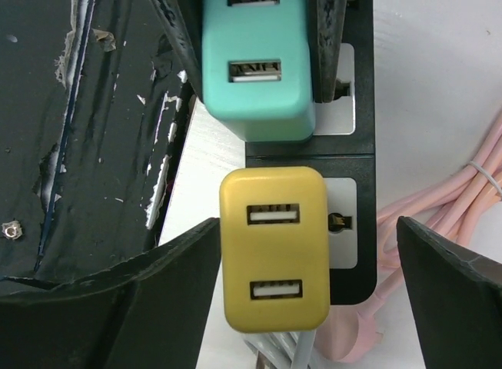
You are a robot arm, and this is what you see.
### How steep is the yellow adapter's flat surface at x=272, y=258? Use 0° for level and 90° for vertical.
7°

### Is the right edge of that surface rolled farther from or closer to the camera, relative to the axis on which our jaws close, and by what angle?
farther from the camera by 2°

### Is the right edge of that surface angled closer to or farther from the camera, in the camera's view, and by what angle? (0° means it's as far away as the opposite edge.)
closer to the camera by 4°

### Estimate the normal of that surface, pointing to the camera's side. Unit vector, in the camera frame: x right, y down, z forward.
[-0.14, 0.01, -0.99]

